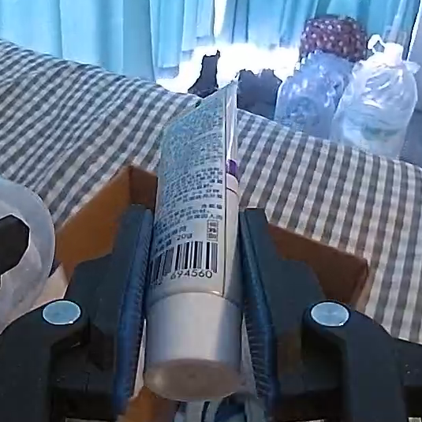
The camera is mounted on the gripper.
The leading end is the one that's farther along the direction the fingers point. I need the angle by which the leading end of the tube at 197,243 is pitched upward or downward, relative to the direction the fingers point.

21° upward

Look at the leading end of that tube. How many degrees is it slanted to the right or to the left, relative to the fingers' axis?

4° to the right

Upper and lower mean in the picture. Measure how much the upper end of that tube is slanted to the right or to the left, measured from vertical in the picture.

4° to the right

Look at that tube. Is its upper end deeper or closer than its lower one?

Deeper

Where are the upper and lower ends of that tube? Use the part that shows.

207,82 and 186,402

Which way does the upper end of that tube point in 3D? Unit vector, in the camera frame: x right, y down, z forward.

[0.03, -0.76, 0.65]

